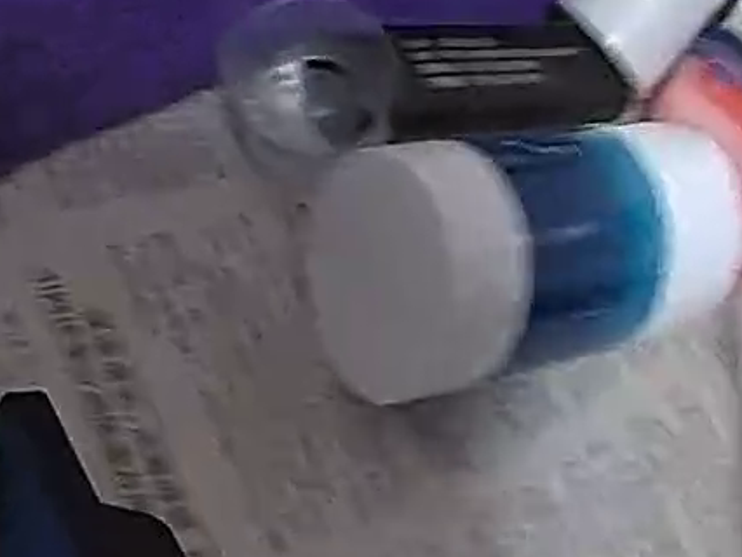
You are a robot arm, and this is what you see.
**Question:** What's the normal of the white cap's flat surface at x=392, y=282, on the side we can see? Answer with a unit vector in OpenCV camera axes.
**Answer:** [-0.75, 0.14, -0.64]

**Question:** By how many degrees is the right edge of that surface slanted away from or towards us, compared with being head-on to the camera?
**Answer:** 48 degrees towards us

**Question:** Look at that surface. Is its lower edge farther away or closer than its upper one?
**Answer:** farther away

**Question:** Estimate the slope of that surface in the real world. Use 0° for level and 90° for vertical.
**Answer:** 89 degrees

